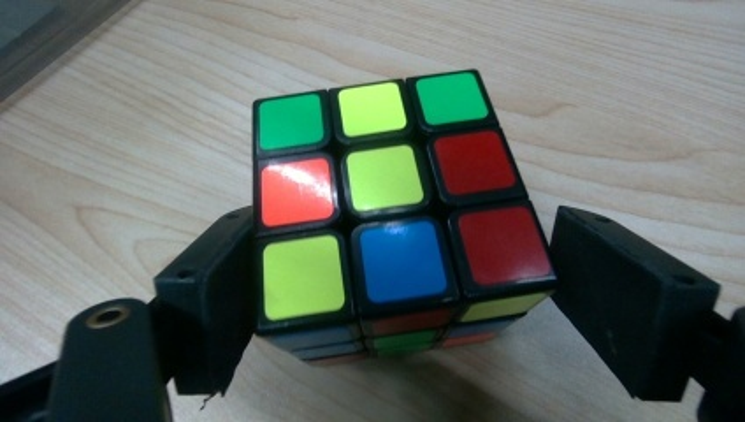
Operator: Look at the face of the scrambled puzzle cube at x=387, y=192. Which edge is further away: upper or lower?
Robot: The upper edge
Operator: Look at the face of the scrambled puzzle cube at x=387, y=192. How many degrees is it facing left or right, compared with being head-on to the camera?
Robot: 0°
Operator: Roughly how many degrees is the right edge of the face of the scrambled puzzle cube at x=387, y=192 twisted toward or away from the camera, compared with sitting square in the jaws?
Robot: Toward the camera by 3°
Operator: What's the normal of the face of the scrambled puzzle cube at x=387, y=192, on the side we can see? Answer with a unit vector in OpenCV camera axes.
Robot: x=-0.04, y=-0.40, z=-0.92
